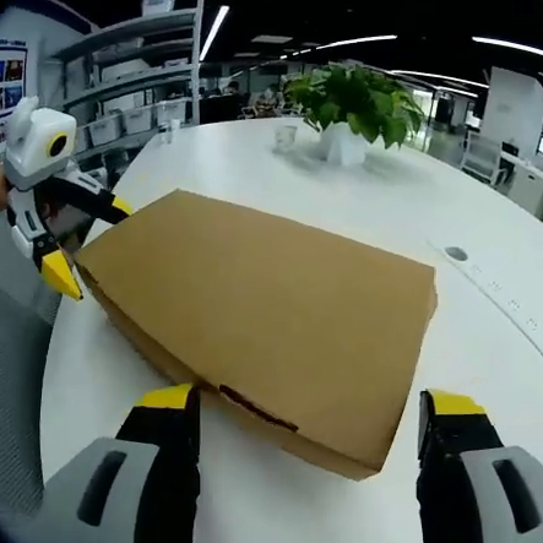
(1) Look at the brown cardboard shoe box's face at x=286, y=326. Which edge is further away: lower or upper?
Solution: upper
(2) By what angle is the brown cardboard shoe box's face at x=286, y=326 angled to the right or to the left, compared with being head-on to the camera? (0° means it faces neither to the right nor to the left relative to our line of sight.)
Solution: 1° left
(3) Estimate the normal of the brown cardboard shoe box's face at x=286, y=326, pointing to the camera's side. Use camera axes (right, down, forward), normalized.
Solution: (-0.05, -0.77, -0.64)
